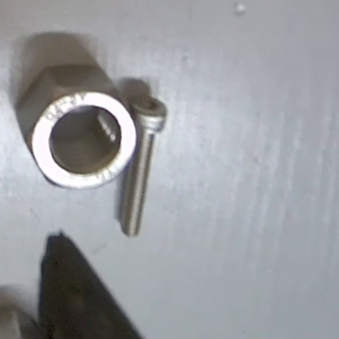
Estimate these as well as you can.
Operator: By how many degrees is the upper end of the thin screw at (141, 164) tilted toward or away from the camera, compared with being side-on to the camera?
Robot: toward the camera by 32 degrees
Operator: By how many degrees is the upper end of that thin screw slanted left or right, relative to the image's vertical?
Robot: right by 12 degrees
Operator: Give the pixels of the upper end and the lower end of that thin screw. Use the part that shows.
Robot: (155, 96) and (126, 235)
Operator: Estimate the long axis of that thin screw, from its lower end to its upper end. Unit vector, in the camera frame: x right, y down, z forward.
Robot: (0.24, -0.82, -0.52)
